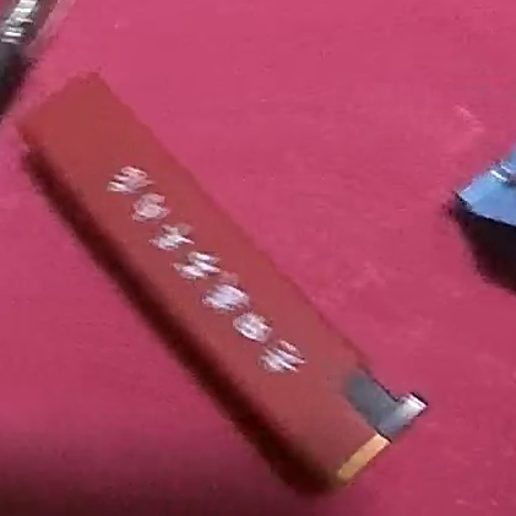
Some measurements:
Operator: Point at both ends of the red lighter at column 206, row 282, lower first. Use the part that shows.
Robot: column 375, row 460 and column 47, row 95
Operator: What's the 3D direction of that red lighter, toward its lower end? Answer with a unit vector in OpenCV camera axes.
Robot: (0.65, 0.69, -0.32)
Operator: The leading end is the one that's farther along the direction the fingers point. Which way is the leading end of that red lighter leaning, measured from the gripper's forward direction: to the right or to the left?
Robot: to the left
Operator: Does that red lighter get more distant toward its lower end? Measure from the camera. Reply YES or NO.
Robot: NO
